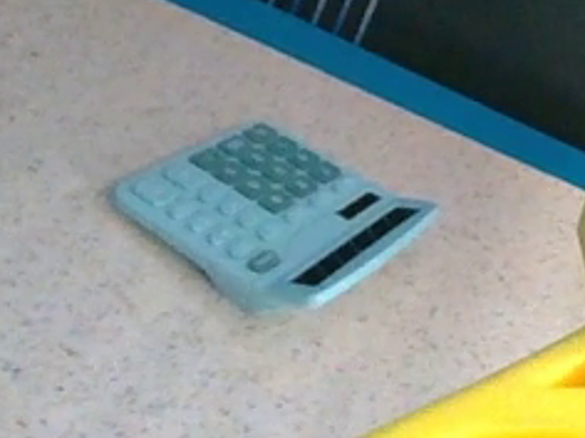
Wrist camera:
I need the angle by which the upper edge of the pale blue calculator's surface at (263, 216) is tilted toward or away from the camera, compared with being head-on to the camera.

Away by 51°.

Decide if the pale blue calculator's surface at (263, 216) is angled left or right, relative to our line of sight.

Right.

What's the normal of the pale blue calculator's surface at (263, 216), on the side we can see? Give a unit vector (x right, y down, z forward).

(0.13, -0.77, -0.63)

